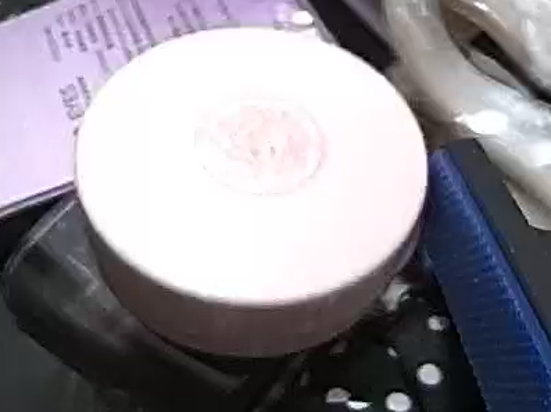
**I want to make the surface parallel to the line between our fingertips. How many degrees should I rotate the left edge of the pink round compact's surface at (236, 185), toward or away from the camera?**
Turn it toward the camera by 2°.

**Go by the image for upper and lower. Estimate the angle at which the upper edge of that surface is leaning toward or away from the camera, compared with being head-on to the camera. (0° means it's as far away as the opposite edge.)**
Away from the camera by 33°.

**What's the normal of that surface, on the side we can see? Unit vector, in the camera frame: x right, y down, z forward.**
(0.03, -0.52, -0.85)

